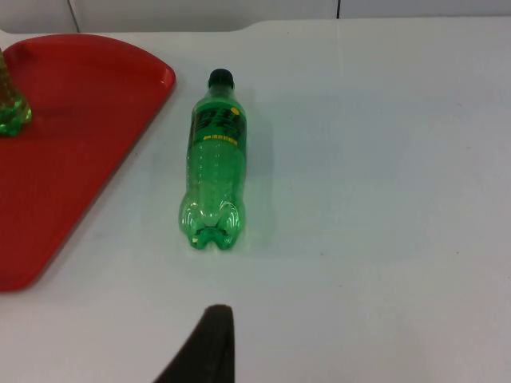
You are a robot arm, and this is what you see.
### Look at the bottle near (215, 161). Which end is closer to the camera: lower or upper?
Lower

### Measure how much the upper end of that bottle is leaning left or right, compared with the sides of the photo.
Right by 4°

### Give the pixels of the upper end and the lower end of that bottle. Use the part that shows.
(222, 69) and (208, 249)

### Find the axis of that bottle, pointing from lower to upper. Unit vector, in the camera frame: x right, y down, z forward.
(0.02, -0.82, 0.57)

